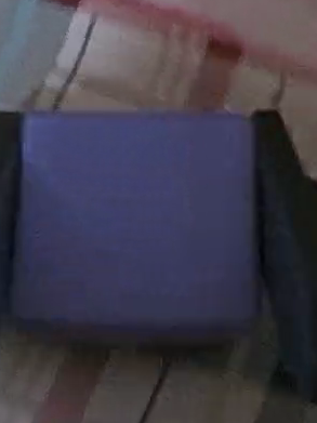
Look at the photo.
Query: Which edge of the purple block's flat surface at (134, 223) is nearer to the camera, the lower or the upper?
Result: lower
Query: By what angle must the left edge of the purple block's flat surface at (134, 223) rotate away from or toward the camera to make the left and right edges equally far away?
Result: turn it toward the camera by 2 deg
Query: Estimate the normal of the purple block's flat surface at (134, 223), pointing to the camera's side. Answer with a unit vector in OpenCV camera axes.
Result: [0.00, -0.20, -0.98]
